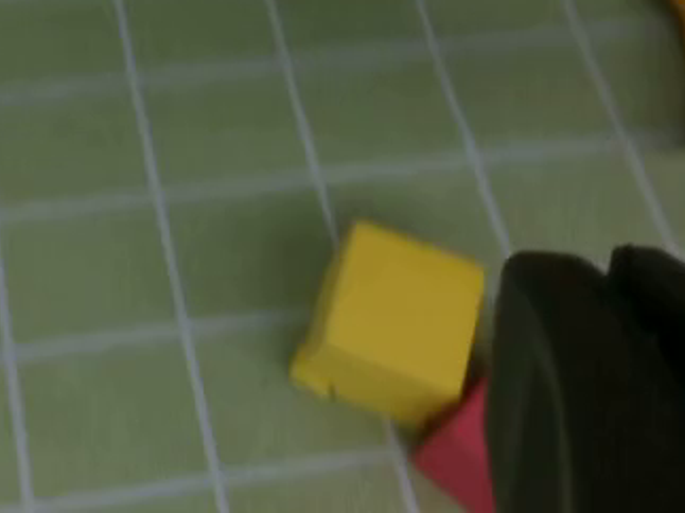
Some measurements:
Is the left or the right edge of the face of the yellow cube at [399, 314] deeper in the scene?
right
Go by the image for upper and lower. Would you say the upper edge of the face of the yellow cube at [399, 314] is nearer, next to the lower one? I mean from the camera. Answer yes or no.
no
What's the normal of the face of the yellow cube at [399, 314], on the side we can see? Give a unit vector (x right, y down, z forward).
(0.20, -0.39, -0.90)
